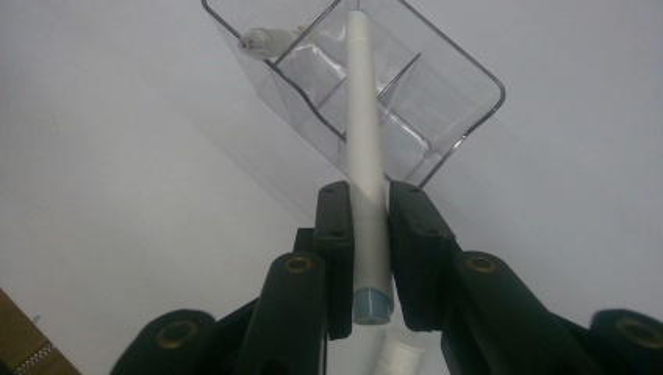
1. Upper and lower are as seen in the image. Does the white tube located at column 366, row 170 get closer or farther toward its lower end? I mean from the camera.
closer
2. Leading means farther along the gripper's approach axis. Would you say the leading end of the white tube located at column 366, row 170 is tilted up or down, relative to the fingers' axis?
up
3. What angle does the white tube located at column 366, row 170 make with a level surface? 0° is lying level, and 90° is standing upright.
21 degrees
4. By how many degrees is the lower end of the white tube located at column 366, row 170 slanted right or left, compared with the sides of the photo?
4 degrees right
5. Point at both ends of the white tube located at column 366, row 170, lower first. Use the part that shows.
column 376, row 324 and column 355, row 11
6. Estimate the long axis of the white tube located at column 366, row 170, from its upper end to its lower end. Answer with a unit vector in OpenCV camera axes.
[0.01, 0.88, -0.47]
